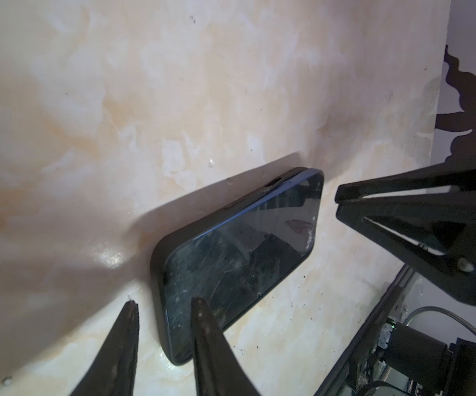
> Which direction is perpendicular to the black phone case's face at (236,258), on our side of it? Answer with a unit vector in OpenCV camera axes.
[0.76, 0.23, -0.61]
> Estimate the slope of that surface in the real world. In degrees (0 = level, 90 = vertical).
4°
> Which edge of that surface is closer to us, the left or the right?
left
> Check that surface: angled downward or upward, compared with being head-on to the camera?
down
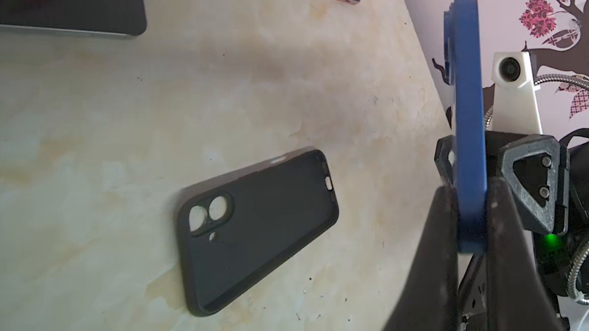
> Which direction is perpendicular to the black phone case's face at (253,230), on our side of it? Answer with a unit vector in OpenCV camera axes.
[0.68, -0.24, -0.69]
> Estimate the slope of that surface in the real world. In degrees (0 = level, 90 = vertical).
1°
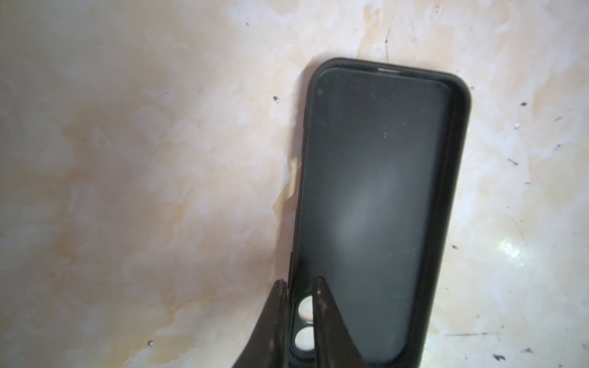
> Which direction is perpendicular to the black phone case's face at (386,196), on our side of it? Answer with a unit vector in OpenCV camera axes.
[0.04, 0.19, -0.98]
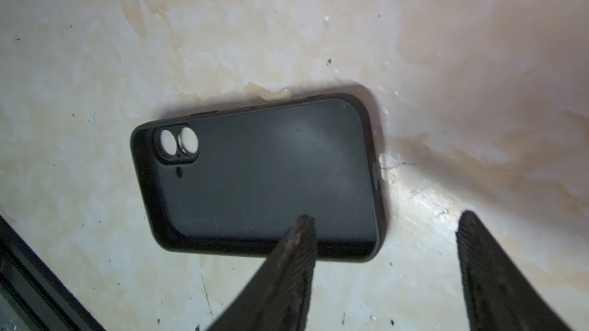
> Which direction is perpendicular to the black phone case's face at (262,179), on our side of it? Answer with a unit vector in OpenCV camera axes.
[-0.57, 0.35, -0.75]
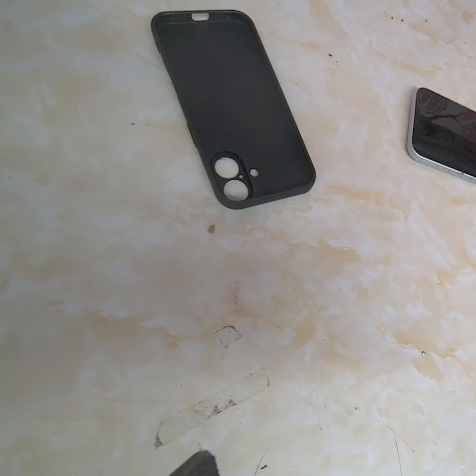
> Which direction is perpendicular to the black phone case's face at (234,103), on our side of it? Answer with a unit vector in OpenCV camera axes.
[-0.03, -0.34, -0.94]
